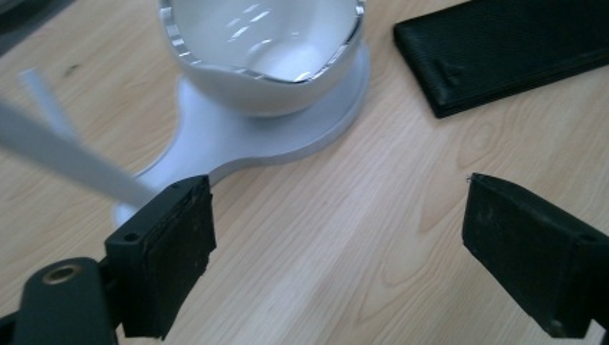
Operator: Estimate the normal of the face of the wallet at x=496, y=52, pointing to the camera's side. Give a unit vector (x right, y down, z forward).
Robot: (-0.13, -0.38, -0.92)
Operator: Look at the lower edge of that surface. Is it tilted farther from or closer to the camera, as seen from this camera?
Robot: Closer.
